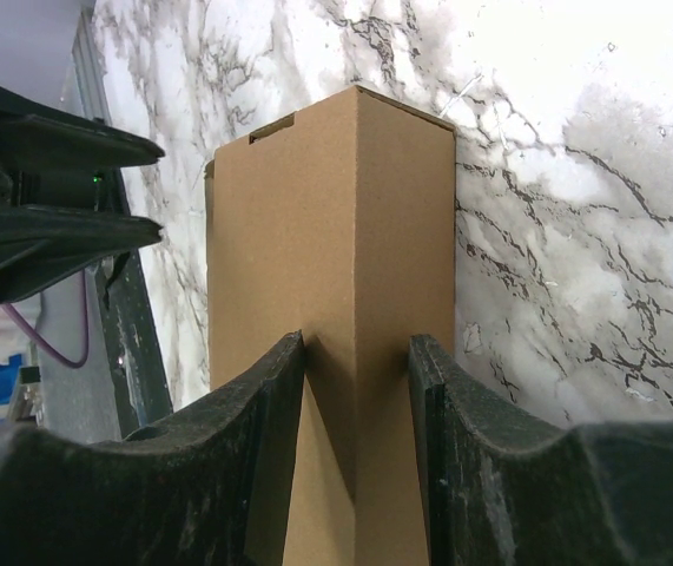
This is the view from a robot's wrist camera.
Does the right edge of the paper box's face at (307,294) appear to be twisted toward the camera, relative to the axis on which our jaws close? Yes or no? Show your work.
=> Normal (right, down, forward): (-0.76, -0.01, -0.66)
Line between the fingertips: (1.00, -0.01, -0.07)
Result: Yes
